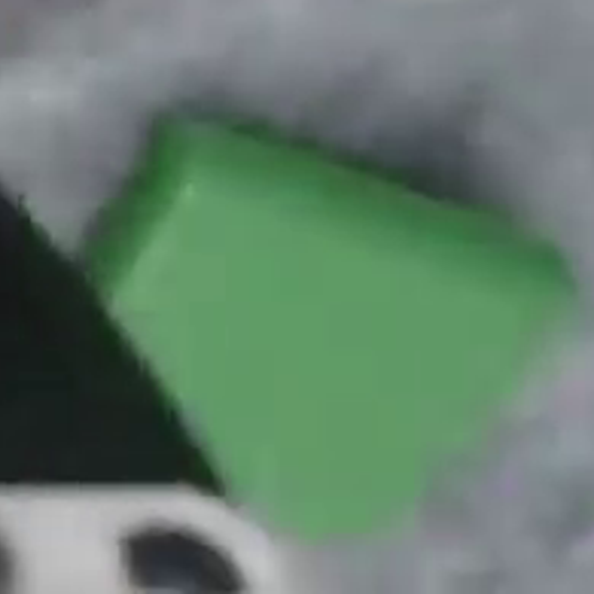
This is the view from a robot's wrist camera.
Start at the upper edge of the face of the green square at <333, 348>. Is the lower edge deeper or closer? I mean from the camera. deeper
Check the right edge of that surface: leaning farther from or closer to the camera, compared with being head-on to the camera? farther from the camera
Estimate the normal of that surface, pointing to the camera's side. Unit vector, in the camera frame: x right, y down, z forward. (0.27, 0.67, -0.69)
